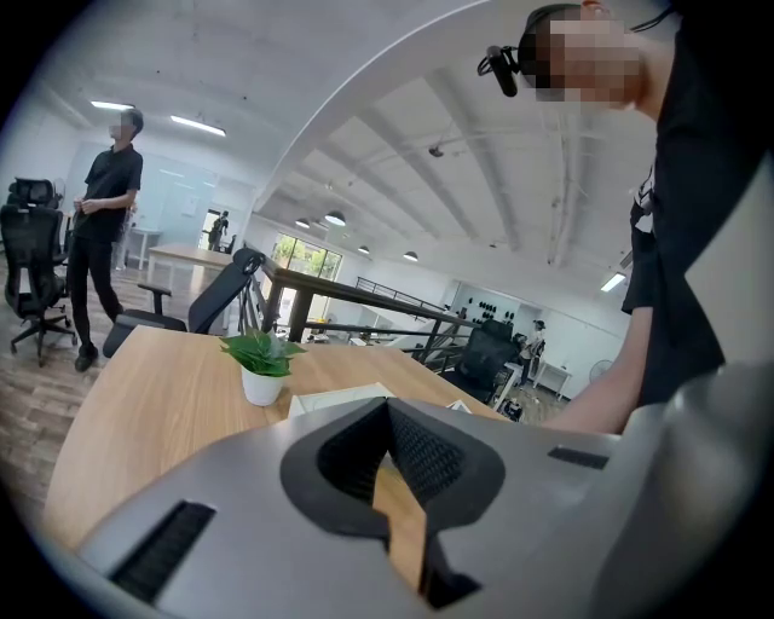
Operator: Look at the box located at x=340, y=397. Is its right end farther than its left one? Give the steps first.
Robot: Ends: right x=390, y=386; left x=286, y=405
Axis, left to right (right, down, forward): (0.68, 0.14, 0.72)
Result: Yes
